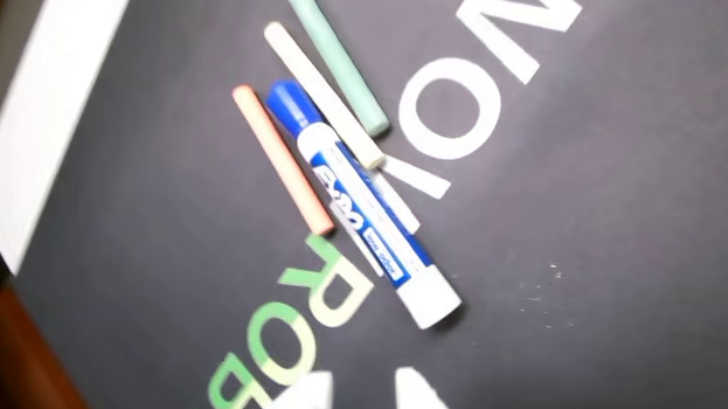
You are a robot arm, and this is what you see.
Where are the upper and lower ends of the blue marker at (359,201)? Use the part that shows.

(274,84) and (443,318)

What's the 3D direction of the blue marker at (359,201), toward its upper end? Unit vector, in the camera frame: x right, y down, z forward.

[-0.57, -0.78, 0.27]

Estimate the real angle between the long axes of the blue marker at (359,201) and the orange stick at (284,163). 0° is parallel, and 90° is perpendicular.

5°

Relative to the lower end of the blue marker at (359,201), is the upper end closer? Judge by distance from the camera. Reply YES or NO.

NO

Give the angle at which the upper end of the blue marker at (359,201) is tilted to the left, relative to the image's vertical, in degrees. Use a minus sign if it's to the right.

36

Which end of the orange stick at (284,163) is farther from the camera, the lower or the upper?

upper

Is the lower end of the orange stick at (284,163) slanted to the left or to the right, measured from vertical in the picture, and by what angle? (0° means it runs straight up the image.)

right by 31°

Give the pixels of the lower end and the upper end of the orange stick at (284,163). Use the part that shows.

(326,233) and (238,86)

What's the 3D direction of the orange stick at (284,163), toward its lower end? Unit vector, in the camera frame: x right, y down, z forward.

[0.52, 0.83, -0.21]

